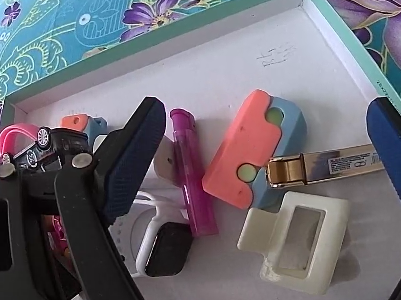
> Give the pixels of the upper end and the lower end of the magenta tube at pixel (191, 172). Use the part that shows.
(181, 107) and (205, 235)
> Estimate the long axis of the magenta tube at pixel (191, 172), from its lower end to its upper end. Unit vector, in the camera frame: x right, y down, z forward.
[-0.15, -0.93, 0.33]
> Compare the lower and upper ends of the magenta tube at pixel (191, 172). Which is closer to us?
The lower end
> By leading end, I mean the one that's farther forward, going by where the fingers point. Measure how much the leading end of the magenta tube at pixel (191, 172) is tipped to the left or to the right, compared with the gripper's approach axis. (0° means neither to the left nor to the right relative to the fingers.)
To the left by 18°
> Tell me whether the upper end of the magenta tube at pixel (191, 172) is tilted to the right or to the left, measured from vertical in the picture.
To the left
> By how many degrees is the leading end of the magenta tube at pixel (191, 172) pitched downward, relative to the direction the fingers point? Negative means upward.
-32
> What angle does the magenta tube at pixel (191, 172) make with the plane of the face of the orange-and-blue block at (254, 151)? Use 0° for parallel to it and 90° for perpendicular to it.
2°
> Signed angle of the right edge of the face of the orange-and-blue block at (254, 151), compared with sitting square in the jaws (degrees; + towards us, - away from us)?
4
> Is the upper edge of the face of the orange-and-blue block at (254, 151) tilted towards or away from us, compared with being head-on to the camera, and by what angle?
Away from us by 14°
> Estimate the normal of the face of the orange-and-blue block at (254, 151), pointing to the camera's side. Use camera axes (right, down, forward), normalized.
[-0.26, -0.25, -0.93]
